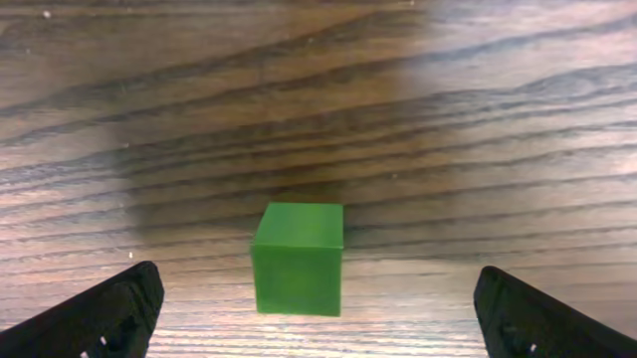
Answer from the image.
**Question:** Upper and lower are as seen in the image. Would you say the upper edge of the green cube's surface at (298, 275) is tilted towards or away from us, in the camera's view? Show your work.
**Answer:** Normal (right, down, forward): [-0.06, 0.33, -0.94]
Result: Towards us.

